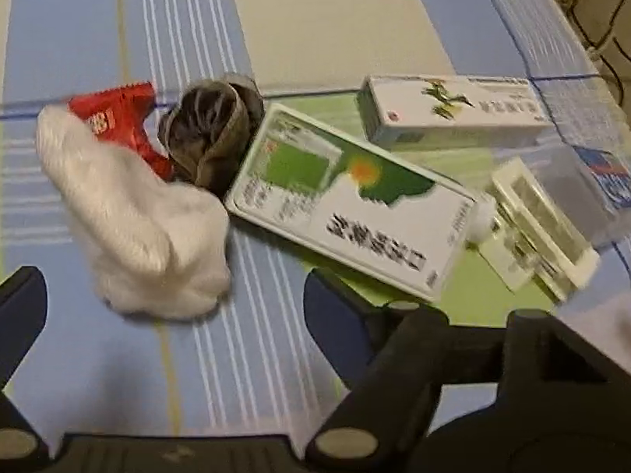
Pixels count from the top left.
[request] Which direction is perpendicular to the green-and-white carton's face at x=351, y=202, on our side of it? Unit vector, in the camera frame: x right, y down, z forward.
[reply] [0.07, 0.11, -0.99]
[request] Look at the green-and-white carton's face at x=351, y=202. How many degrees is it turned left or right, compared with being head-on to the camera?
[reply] Right by 8°
